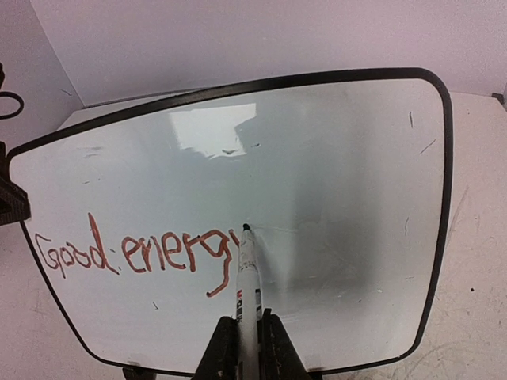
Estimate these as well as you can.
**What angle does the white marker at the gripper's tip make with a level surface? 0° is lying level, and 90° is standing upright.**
30 degrees

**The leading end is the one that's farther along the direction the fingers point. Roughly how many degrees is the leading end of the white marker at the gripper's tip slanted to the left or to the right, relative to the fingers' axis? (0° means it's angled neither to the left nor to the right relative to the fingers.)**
0 degrees

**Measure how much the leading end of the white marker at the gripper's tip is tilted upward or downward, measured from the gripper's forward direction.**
8 degrees downward

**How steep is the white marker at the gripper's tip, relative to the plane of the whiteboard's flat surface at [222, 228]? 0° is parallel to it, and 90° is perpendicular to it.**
83 degrees

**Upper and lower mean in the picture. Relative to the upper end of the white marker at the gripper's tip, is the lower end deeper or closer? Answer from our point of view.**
closer

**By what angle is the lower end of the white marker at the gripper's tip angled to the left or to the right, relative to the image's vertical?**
1 degree to the right

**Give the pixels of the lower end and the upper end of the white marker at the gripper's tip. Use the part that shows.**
[249, 379] and [247, 224]

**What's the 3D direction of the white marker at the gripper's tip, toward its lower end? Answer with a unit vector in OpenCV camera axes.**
(0.03, 0.31, -0.95)

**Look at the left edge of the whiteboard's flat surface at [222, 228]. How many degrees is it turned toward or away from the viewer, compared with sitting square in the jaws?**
6 degrees away from the viewer

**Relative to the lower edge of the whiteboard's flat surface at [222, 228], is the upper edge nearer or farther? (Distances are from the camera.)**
nearer

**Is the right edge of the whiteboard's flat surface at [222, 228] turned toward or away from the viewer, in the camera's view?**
toward the viewer

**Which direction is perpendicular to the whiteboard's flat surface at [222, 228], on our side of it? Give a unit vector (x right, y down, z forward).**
(-0.09, 0.29, -0.95)

